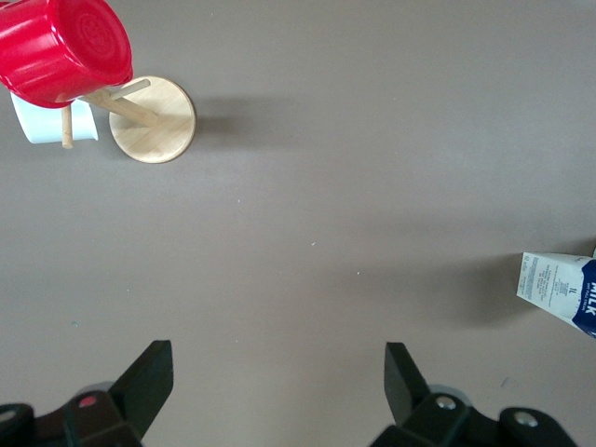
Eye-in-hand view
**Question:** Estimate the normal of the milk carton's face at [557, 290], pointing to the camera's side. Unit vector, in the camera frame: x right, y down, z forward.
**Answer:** x=-0.99, y=-0.09, z=-0.09

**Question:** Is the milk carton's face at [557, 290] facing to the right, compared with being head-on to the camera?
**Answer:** Nope

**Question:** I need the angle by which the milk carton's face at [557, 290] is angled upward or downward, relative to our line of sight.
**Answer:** 3° upward

